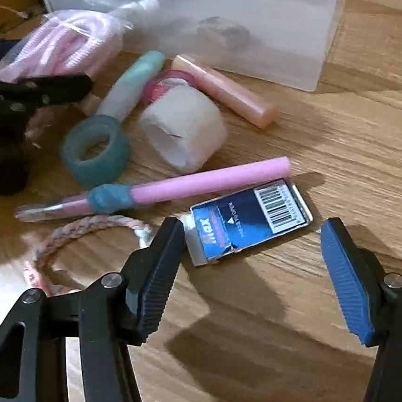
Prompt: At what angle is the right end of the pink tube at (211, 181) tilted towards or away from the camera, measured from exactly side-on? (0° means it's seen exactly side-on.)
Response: 3° towards the camera

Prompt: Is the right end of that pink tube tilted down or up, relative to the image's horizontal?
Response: Up

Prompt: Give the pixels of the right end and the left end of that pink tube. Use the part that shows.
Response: (291, 165) and (130, 196)

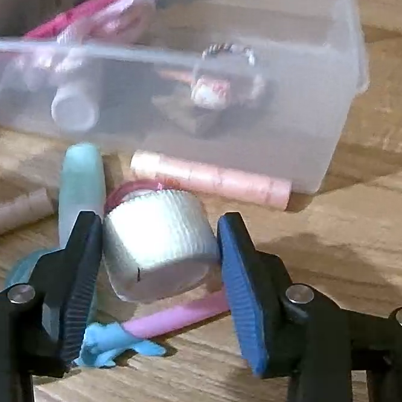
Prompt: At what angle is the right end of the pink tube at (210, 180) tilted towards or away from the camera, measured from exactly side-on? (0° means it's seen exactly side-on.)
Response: 10° towards the camera

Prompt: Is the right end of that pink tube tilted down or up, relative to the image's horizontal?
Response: Down

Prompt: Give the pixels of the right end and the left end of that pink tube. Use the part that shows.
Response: (290, 198) and (131, 160)

